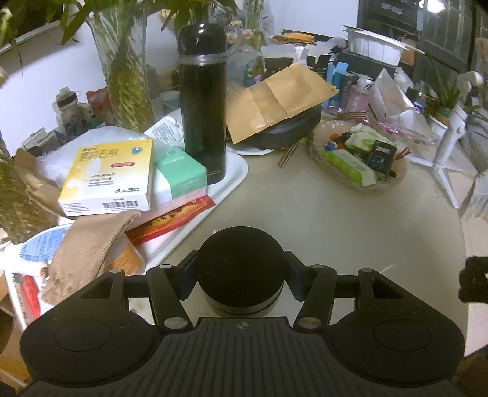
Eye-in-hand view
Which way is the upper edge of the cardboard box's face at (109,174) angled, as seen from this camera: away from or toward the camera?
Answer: Away from the camera
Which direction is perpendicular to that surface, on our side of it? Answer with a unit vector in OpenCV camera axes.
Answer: [0.17, -0.65, -0.75]
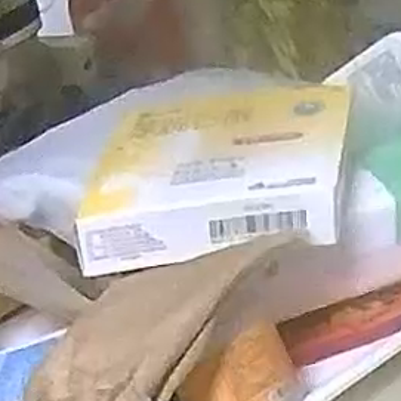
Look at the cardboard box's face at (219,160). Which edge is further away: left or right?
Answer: The left edge
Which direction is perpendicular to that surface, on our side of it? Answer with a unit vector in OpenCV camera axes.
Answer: [-0.15, -0.85, -0.50]
